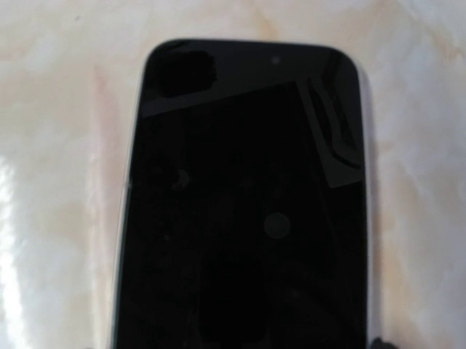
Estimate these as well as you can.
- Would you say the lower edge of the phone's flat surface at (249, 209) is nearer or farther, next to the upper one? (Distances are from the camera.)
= nearer
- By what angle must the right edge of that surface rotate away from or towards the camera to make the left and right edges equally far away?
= turn it 4° towards the camera
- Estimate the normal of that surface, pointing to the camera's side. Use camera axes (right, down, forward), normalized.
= (0.03, -0.26, -0.96)
